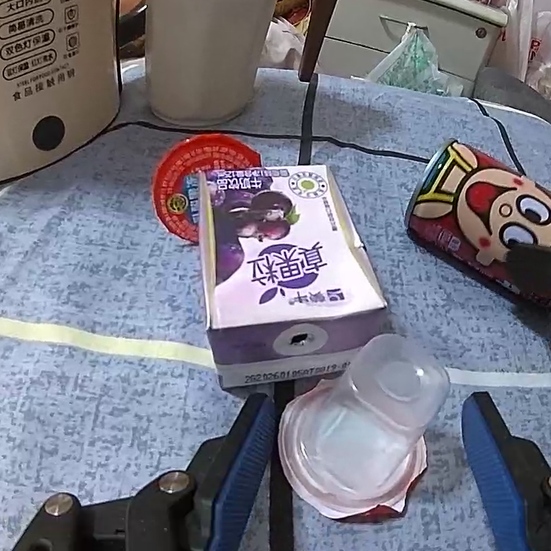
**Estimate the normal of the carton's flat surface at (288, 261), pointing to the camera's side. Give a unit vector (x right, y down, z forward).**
[0.09, -0.66, -0.75]

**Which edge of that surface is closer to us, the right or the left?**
left

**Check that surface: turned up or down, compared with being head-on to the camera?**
up

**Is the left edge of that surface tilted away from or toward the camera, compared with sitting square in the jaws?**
toward

